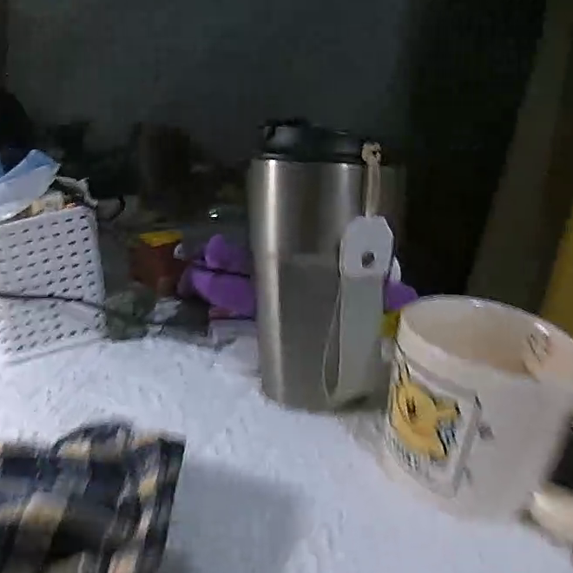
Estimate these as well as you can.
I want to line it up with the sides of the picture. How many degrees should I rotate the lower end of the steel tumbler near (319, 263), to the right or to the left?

turn it 1 degree left

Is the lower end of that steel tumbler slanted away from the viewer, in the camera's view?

yes

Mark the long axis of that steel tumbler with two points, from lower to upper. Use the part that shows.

(321, 411) and (314, 118)

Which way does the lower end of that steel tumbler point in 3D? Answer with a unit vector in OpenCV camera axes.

x=0.04, y=0.96, z=0.29

